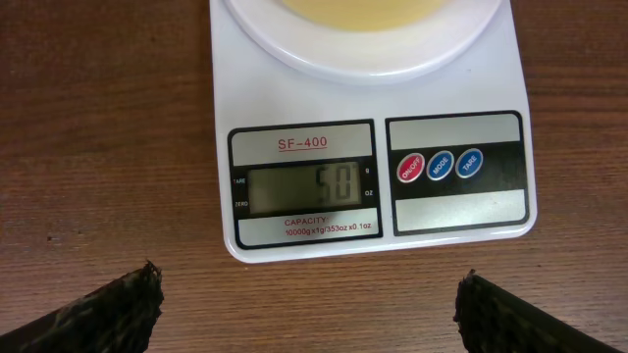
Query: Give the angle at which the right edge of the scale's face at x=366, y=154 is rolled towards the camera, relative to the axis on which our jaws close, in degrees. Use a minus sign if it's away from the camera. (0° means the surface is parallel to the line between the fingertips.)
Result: -3
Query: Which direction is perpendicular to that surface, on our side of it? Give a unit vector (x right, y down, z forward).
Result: x=0.05, y=-0.04, z=-1.00
